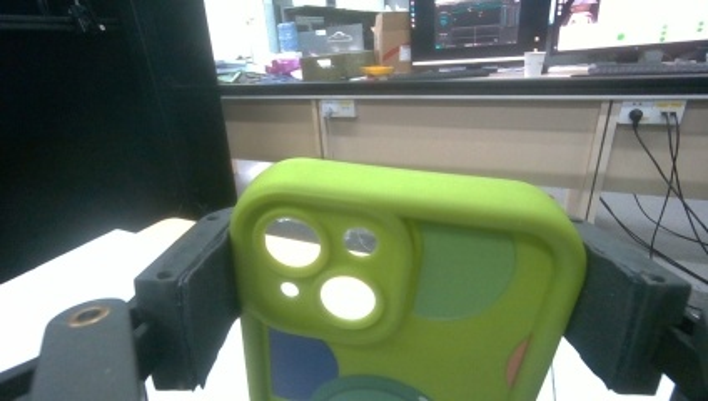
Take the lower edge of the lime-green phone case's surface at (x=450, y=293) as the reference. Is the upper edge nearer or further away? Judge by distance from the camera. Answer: Nearer.
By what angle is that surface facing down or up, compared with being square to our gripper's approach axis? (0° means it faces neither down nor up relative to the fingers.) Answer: Down by 1°.
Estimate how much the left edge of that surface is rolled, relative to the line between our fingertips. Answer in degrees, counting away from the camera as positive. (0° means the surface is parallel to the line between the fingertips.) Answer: 7
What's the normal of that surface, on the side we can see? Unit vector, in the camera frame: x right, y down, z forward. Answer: [-0.12, 0.31, -0.94]
